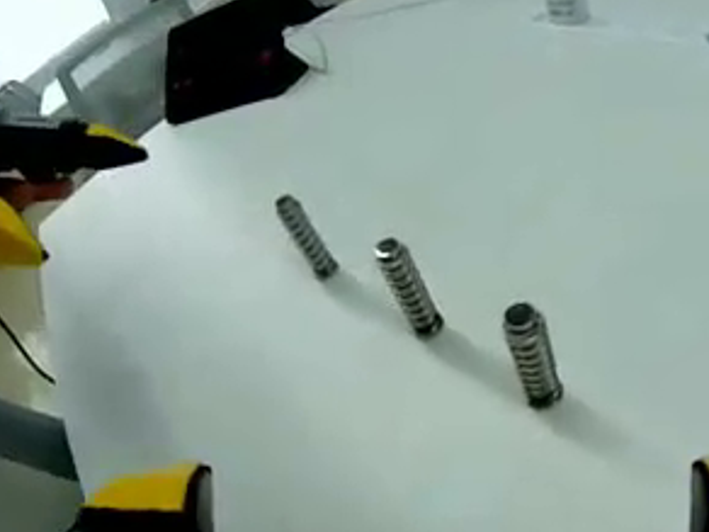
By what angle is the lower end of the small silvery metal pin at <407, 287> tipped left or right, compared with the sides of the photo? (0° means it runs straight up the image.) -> 27 degrees right
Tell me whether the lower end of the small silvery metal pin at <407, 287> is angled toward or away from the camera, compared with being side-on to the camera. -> away
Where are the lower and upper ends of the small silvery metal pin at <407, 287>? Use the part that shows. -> <432, 334> and <383, 239>
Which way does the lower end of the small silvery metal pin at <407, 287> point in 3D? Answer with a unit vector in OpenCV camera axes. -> (0.40, 0.69, 0.61)
